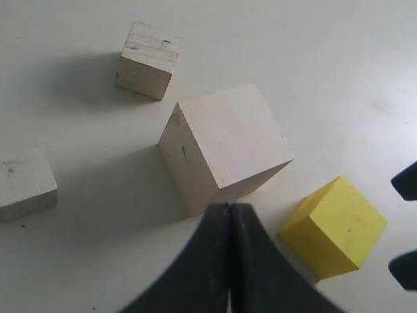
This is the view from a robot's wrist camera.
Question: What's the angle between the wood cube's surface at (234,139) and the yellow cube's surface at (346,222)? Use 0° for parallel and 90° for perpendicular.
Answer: 2 degrees

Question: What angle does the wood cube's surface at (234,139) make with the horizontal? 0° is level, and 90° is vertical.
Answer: 1 degree

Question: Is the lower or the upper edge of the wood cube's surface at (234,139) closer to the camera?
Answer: Lower

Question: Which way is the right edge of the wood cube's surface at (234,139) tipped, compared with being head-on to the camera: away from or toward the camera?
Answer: Away

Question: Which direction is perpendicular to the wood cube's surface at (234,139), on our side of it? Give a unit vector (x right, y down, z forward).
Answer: (0.32, -0.42, -0.85)

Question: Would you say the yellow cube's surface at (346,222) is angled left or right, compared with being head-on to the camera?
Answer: Right

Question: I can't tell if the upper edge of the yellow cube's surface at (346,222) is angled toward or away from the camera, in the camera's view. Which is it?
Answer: Away

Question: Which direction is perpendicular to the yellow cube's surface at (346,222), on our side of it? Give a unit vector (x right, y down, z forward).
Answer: (0.29, -0.42, -0.86)

